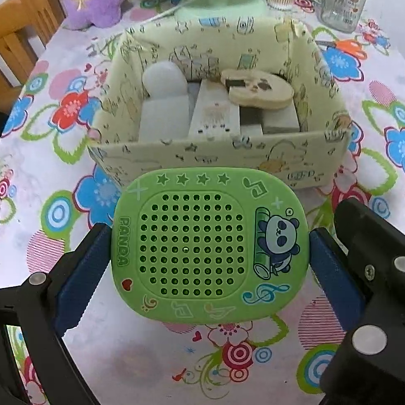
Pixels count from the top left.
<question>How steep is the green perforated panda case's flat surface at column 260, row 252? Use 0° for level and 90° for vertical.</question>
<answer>5°.</answer>
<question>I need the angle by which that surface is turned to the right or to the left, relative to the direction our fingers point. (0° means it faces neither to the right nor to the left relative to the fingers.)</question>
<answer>2° to the left.</answer>
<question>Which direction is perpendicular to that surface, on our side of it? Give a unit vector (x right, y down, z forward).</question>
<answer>[-0.03, -0.23, -0.97]</answer>
